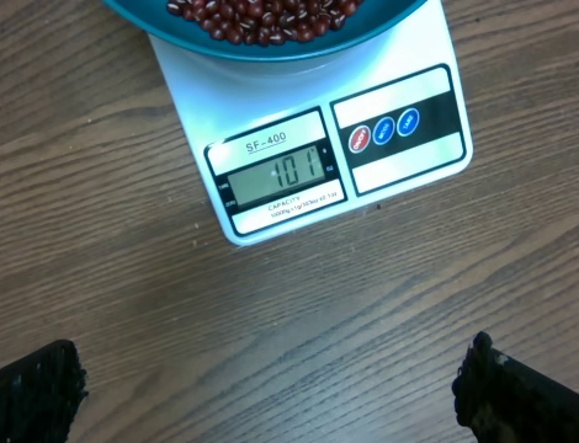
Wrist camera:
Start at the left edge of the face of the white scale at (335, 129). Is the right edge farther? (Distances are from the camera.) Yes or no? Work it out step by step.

Normal (right, down, forward): x=0.09, y=0.25, z=-0.97
Result: Yes.

